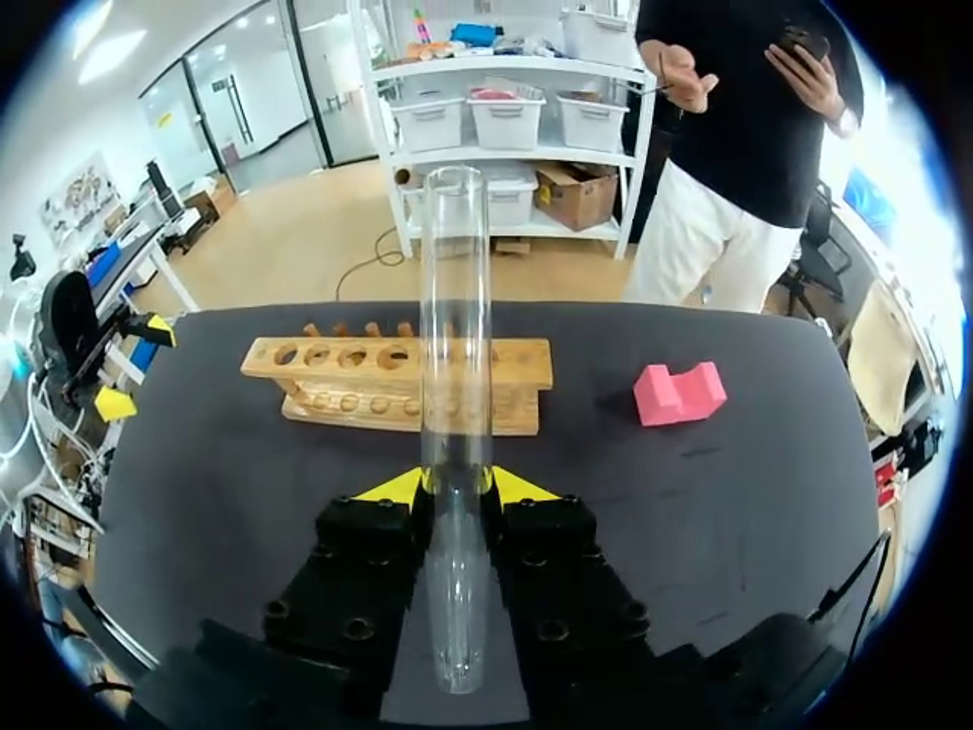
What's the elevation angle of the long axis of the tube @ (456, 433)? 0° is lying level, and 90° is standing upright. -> 28 degrees
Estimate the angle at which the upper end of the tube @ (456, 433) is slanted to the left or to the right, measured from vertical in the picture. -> 1 degree to the left
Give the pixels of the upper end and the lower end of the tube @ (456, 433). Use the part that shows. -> (456, 166) and (462, 692)
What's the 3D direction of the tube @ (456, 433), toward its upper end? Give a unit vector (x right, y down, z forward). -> x=-0.02, y=-0.99, z=0.11
